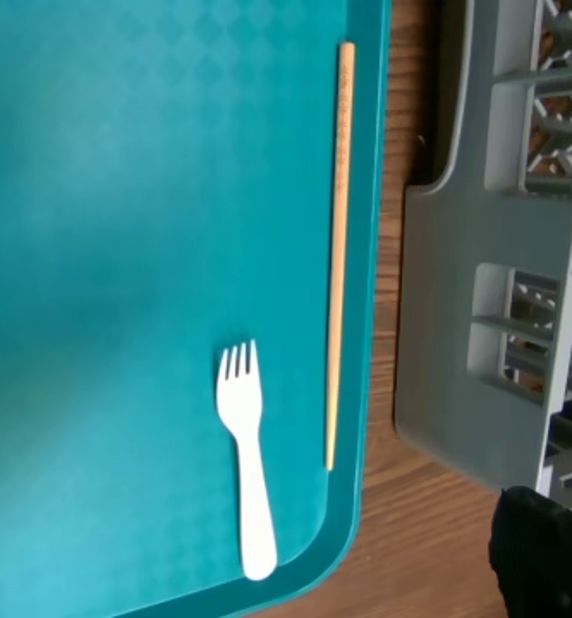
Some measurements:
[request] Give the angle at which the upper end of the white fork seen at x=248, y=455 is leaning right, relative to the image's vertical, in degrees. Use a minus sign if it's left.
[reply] -8
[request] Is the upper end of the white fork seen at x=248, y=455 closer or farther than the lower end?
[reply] Closer.
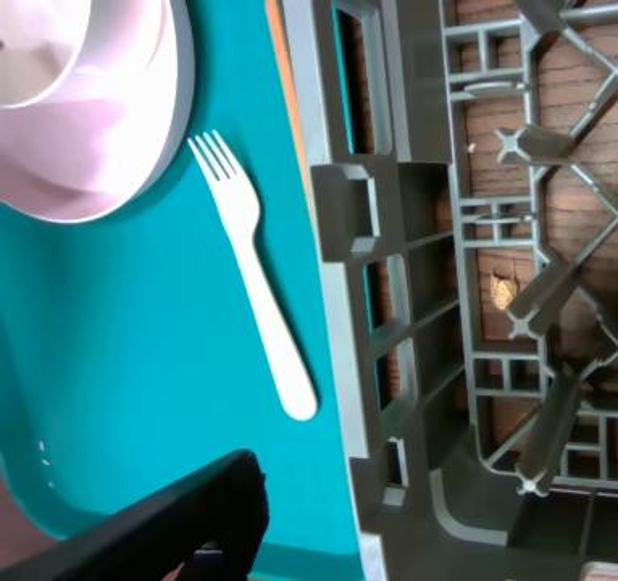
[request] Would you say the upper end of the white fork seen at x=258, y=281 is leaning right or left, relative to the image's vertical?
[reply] Left.
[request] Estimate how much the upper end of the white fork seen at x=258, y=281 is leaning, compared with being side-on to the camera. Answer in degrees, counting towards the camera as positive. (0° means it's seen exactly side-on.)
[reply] 2
